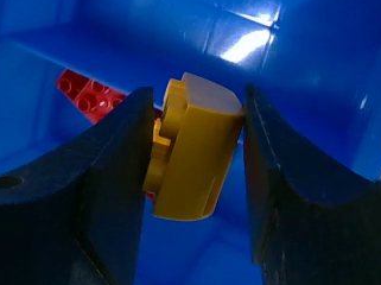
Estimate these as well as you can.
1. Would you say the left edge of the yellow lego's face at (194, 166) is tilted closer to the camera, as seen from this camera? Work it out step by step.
Normal (right, down, forward): [0.22, 0.41, -0.88]
Result: Yes.
